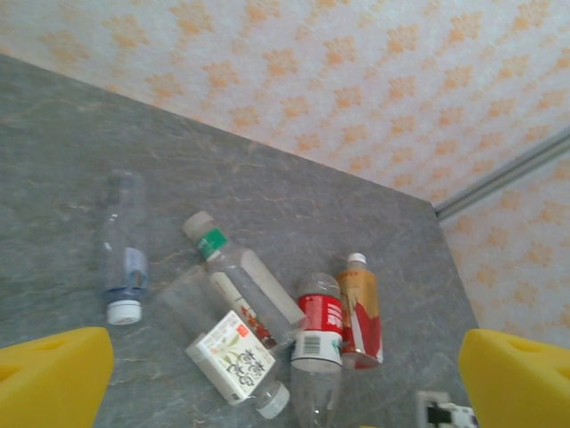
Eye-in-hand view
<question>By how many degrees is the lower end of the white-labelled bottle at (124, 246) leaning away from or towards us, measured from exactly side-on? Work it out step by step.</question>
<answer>Ends: lower (127, 324); upper (122, 170)
Axis, upper to lower (right, down, forward): (0.21, 0.90, -0.39)
Result: 22 degrees towards.</answer>
